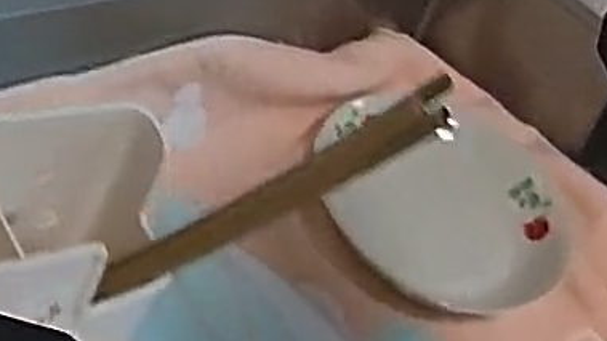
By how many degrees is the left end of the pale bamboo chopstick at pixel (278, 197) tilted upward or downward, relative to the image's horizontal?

Down by 29 deg.

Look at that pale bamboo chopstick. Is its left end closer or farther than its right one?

Farther.

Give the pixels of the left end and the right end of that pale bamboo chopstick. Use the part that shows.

(92, 290) and (456, 92)

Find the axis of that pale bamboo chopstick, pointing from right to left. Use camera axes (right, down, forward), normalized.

x=-0.74, y=0.38, z=0.56

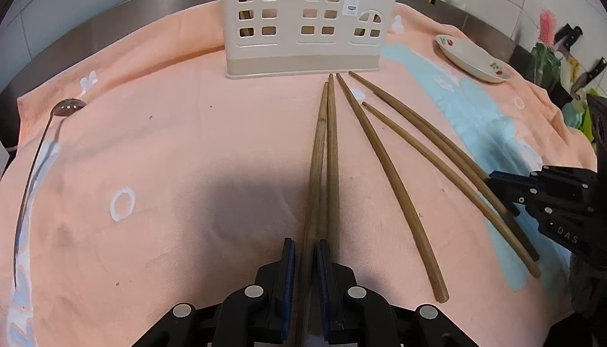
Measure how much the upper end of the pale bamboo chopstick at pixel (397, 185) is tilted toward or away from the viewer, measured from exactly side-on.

Away by 34 deg.

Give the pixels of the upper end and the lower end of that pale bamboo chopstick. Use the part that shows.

(335, 74) and (443, 303)

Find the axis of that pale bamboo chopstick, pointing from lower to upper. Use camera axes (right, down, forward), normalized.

x=-0.20, y=-0.78, z=0.59

